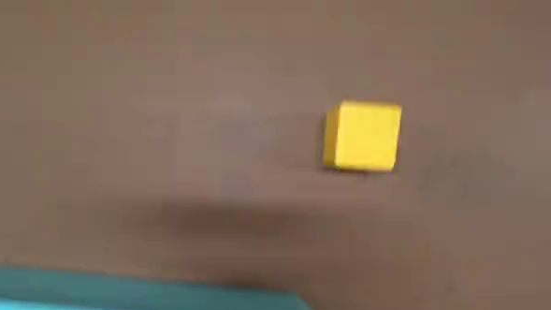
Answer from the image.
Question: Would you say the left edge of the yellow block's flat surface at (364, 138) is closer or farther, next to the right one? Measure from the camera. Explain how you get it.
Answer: Normal (right, down, forward): [0.11, -0.03, -0.99]
Result: closer

